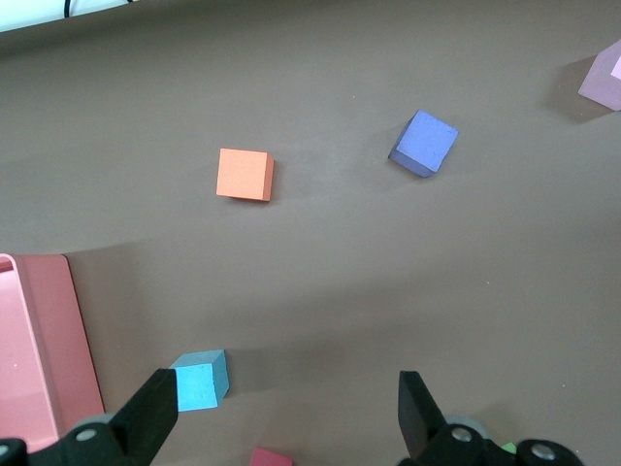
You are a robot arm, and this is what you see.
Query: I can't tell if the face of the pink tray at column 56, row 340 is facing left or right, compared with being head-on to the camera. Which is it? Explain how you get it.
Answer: Normal (right, down, forward): [0.97, -0.23, 0.03]
Result: Right
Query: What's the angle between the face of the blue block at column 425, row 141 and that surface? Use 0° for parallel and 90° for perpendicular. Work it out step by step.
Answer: Normal (right, down, forward): [-0.05, 0.04, -1.00]
Other normal: [0.97, -0.23, 0.03]
Result: 85 deg
